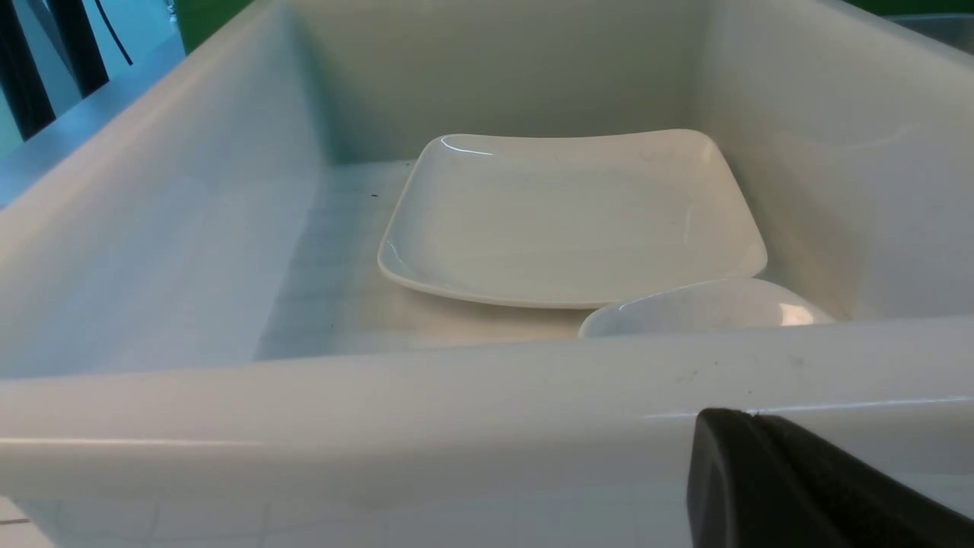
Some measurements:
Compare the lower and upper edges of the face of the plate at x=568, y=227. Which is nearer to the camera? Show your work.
Normal (right, down, forward): (-0.07, -0.82, -0.57)
Result: the lower edge
